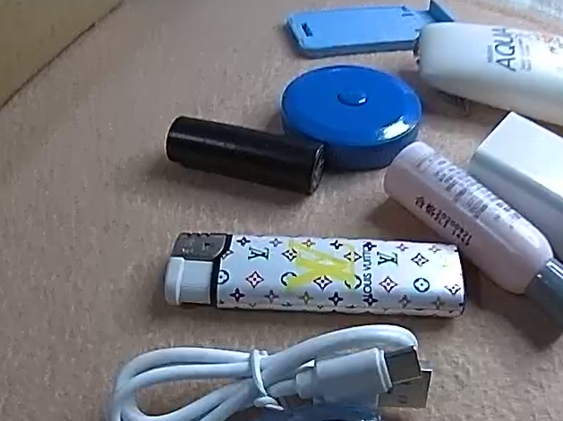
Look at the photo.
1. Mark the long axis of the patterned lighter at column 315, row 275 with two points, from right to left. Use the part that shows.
column 465, row 285 and column 164, row 268
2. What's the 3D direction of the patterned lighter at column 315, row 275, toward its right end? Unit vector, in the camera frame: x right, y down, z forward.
(1.00, 0.05, -0.08)
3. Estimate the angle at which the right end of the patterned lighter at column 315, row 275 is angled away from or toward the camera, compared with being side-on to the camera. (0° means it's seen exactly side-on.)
1 degree toward.
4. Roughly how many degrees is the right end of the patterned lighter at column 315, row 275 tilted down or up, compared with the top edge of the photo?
3 degrees down.
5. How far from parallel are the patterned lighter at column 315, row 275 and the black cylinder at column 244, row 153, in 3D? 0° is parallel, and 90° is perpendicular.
15 degrees.
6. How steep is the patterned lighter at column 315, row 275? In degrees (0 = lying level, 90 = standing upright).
0 degrees.
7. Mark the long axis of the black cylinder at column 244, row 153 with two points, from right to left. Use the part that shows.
column 322, row 171 and column 166, row 138
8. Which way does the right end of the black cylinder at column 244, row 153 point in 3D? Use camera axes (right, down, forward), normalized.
(0.94, 0.24, -0.24)
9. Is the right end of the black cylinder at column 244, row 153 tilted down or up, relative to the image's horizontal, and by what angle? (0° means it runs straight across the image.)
12 degrees down.
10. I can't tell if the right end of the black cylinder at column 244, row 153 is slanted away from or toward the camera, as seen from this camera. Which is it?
Toward.
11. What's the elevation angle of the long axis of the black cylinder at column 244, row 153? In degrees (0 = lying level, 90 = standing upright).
1 degree.
